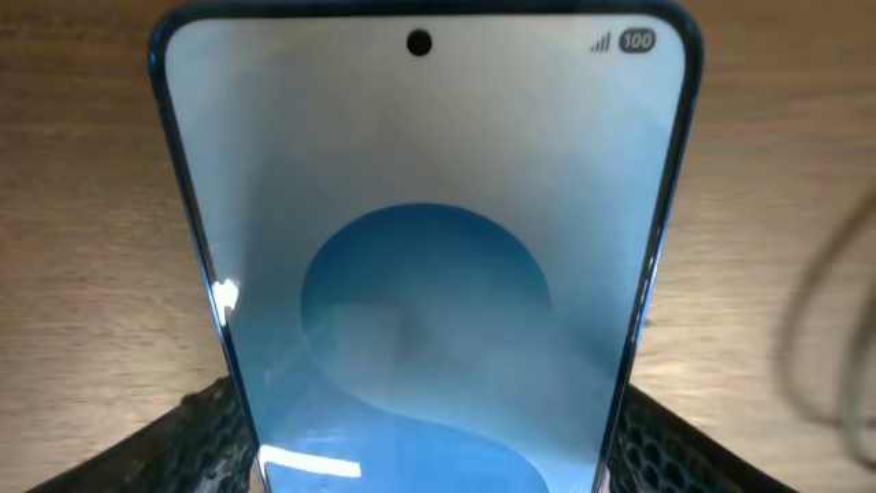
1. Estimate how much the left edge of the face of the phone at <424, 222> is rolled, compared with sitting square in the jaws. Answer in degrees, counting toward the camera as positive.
-2
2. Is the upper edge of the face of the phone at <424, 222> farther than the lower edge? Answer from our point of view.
No.
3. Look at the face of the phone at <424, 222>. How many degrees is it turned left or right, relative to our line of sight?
Left by 4°.
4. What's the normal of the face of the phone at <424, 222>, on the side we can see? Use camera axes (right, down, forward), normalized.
[-0.04, 0.42, -0.91]
